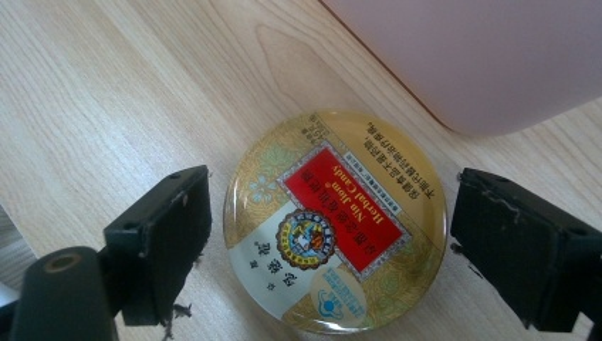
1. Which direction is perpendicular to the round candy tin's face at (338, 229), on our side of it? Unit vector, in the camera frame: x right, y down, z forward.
[-0.03, -0.20, -0.98]
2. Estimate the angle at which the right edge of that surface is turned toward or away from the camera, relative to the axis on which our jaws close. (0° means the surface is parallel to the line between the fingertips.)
2 degrees toward the camera.
